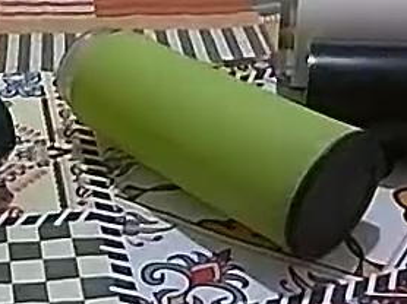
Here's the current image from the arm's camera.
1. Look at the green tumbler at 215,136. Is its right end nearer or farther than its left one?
Nearer
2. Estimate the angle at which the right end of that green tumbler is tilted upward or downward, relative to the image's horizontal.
Down by 30 degrees
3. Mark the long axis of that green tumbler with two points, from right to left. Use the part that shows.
362,216 and 72,48
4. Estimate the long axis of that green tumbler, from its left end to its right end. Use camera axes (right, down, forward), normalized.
(0.68, 0.44, -0.59)
